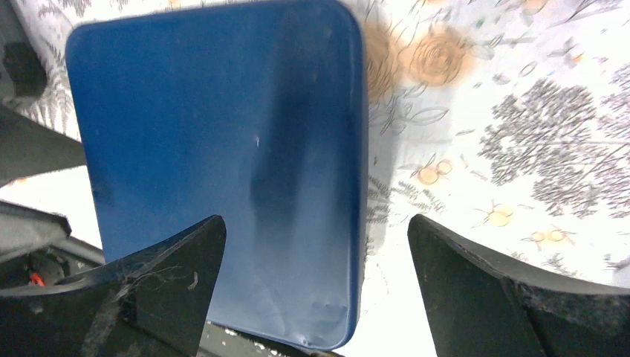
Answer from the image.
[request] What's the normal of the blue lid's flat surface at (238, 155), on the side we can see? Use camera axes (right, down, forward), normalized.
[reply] x=-0.36, y=0.26, z=-0.90
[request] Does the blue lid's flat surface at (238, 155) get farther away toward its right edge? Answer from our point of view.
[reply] no
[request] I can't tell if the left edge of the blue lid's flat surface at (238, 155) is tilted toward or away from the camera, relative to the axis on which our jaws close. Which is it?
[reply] away from the camera
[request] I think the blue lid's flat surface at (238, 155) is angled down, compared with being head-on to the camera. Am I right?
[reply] yes
